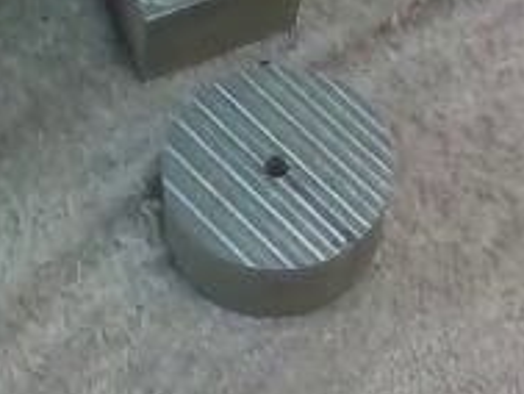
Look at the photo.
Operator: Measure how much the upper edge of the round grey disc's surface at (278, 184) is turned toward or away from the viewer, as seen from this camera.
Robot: 23° away from the viewer
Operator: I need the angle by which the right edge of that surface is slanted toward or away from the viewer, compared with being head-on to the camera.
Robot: 1° away from the viewer
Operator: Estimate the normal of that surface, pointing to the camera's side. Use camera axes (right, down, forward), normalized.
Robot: x=0.02, y=-0.39, z=-0.92
